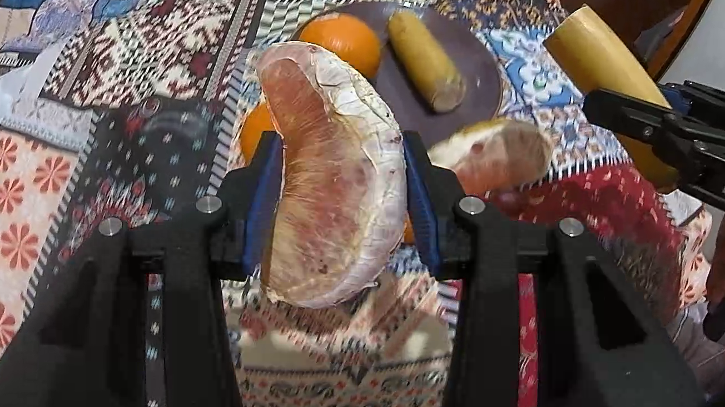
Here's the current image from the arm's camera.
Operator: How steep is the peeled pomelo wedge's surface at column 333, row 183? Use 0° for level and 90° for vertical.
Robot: 32 degrees
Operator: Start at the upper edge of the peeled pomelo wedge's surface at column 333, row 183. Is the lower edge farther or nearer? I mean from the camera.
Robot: Nearer
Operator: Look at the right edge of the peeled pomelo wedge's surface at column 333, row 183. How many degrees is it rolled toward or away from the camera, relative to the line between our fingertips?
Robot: 22 degrees toward
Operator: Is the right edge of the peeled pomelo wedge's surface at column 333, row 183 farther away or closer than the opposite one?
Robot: Closer
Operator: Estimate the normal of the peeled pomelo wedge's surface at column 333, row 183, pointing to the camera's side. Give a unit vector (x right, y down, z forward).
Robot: [-0.31, -0.07, -0.95]
